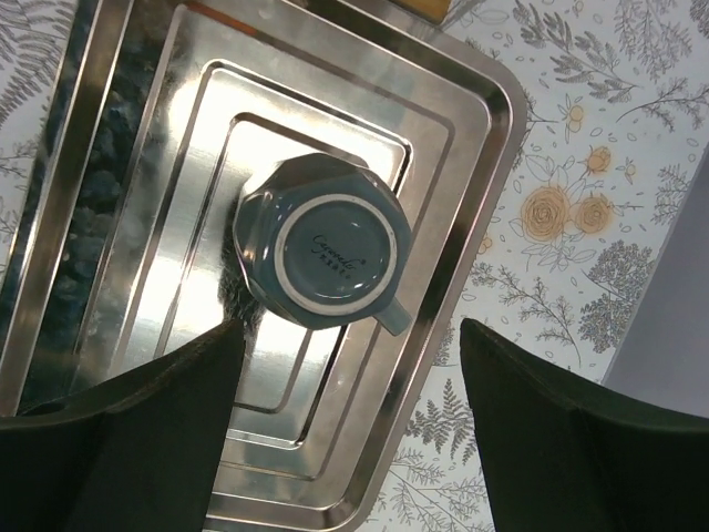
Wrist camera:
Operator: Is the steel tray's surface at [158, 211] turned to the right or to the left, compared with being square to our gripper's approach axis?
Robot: right
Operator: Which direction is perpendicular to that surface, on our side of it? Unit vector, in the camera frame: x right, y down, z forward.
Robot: (0.22, 0.20, -0.95)
